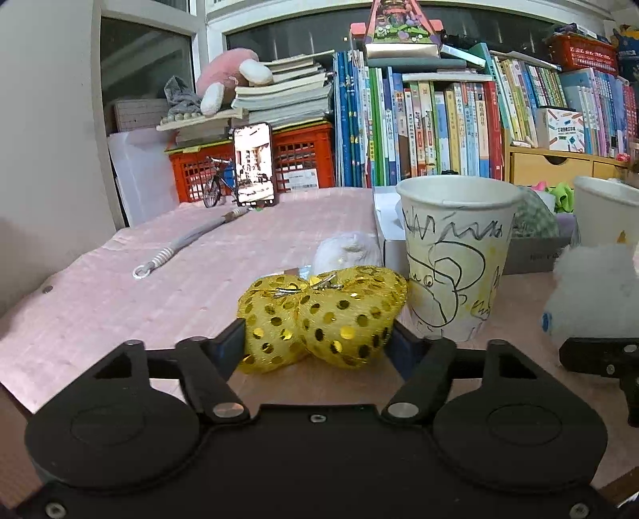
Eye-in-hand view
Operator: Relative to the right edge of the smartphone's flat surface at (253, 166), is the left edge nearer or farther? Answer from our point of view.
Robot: Farther.
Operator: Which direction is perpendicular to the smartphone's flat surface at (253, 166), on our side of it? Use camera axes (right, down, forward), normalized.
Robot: [-0.14, 0.19, -0.97]
